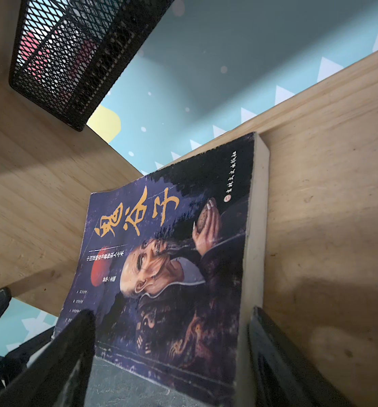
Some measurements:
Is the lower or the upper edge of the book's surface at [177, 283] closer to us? the lower edge
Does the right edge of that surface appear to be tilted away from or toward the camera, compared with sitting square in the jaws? toward the camera
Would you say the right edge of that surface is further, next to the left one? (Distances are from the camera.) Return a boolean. false
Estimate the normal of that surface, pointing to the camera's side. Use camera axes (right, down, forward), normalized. x=-0.62, y=-0.47, z=-0.63
